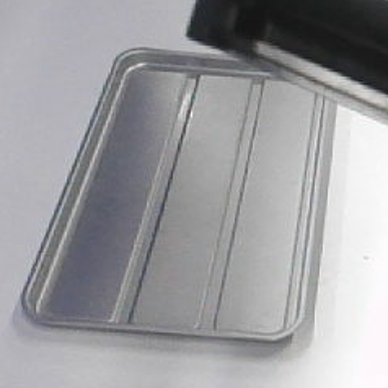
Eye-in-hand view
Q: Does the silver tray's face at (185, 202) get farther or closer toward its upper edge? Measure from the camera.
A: Farther
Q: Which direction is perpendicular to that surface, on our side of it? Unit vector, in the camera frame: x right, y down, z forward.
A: (-0.08, -0.72, -0.69)
